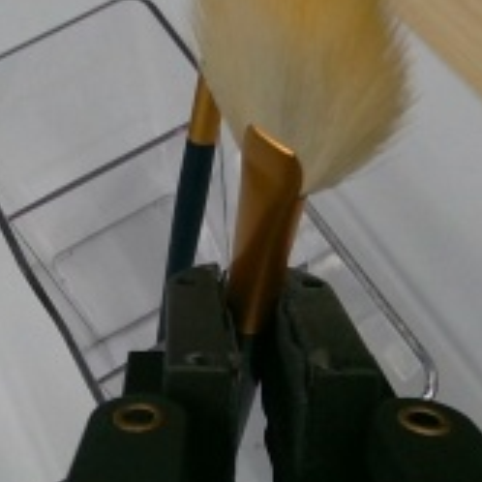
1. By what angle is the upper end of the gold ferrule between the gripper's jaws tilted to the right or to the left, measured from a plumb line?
right by 5°
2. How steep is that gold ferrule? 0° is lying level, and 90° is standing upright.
61°
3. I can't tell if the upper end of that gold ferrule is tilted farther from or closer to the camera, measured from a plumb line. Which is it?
farther
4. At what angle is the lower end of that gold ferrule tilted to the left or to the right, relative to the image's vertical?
left by 9°
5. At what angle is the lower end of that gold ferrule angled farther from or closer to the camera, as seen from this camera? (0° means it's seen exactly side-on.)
farther by 35°
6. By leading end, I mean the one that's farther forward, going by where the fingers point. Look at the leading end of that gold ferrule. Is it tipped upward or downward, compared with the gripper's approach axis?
down
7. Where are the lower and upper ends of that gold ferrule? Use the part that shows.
<249, 333> and <280, 128>
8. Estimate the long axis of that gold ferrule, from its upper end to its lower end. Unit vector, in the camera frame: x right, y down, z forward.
x=-0.10, y=0.81, z=0.57
